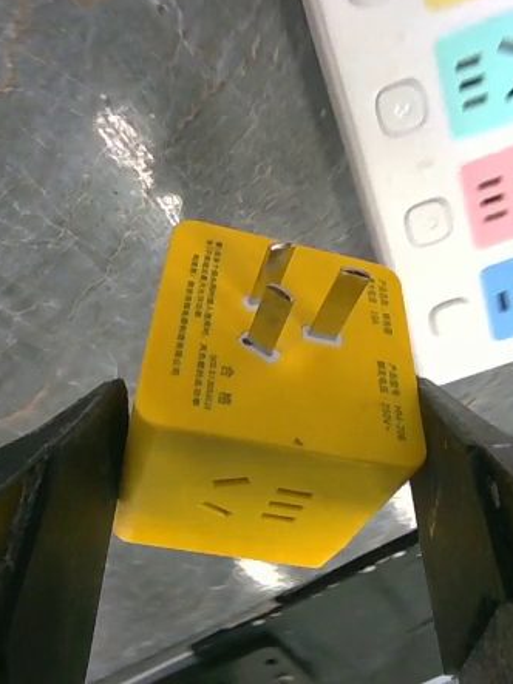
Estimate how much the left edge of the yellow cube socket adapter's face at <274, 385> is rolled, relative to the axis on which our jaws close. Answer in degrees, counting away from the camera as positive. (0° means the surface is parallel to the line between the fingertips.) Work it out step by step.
Normal (right, down, forward): [0.25, -0.54, -0.80]
Line between the fingertips: [1.00, 0.00, -0.03]
Result: -16
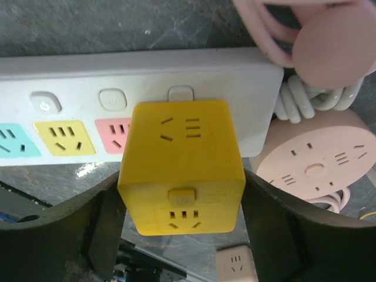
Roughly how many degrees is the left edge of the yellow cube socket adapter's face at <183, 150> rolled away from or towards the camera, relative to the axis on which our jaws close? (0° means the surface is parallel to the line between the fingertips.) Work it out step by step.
Normal (right, down, forward): [-0.04, -0.63, -0.77]
Line between the fingertips: [1.00, -0.01, 0.01]
Result: 2° away from the camera
